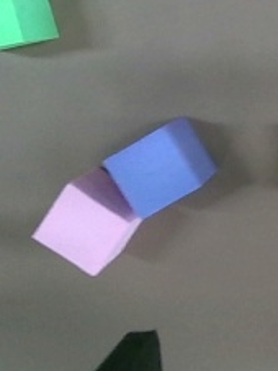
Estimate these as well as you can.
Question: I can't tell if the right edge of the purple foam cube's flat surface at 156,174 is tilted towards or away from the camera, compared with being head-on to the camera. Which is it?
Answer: Towards

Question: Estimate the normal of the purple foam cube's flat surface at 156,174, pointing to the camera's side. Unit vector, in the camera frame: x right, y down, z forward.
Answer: x=-0.31, y=0.26, z=-0.91

